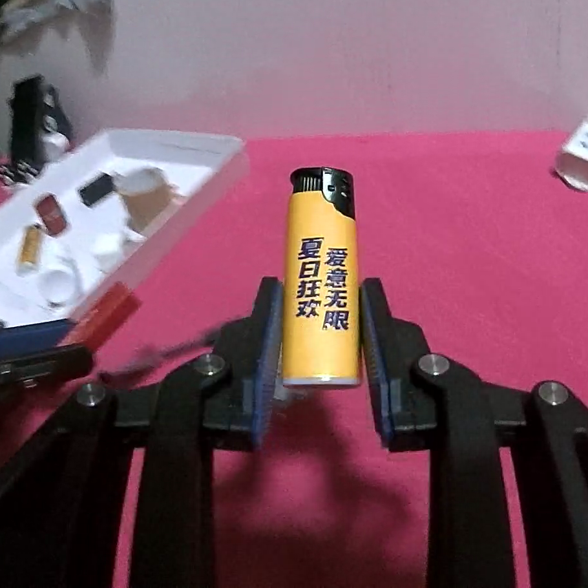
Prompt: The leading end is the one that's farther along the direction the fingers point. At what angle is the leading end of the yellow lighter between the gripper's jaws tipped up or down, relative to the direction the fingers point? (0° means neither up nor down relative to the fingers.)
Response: Up by 41°.

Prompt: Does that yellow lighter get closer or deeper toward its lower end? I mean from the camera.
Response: Closer.

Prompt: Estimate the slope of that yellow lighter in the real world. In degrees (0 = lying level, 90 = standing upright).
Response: 22°.

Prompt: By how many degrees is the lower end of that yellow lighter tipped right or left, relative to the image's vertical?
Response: 0°.

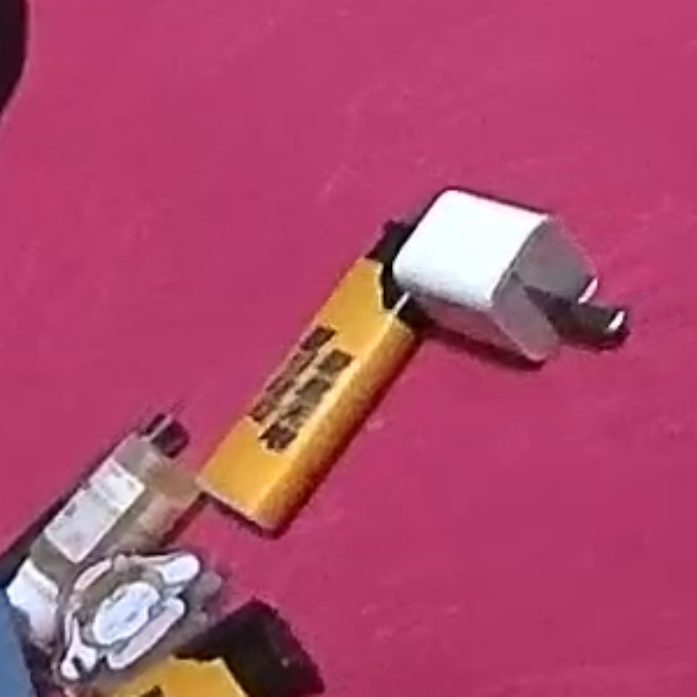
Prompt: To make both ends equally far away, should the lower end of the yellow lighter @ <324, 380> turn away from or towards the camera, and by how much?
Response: Turn it away from the camera by 8°.

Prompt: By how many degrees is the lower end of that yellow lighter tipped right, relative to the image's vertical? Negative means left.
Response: -33

